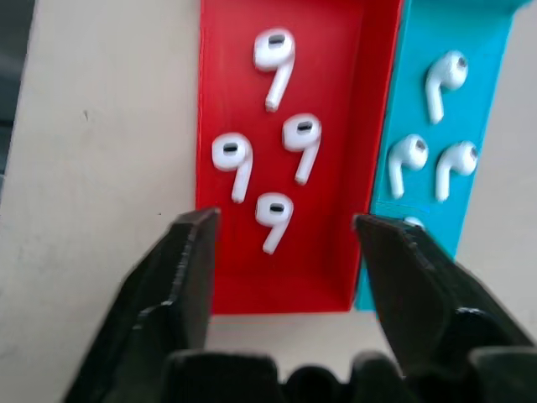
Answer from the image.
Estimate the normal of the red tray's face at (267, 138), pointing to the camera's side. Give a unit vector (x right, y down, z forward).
x=0.12, y=0.27, z=-0.95
